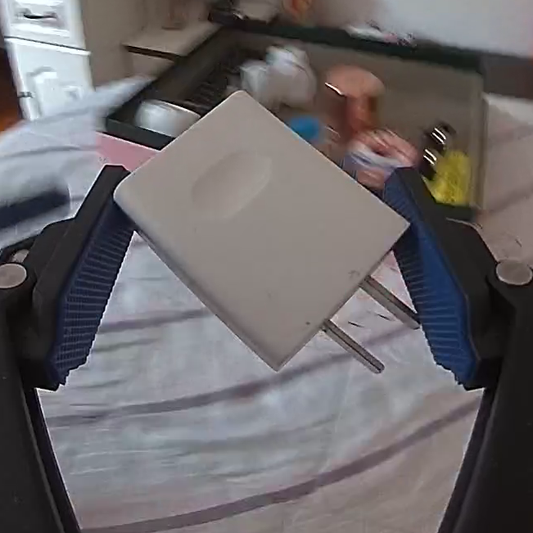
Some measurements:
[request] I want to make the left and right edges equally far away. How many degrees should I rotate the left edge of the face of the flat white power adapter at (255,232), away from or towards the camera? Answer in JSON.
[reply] {"turn": "none", "degrees": 0}
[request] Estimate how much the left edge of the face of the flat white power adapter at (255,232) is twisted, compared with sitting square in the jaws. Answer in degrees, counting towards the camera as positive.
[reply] 0
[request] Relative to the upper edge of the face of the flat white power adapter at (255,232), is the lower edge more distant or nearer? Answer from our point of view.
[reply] Nearer
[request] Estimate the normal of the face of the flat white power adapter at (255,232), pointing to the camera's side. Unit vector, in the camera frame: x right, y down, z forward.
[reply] (0.02, -0.24, -0.97)
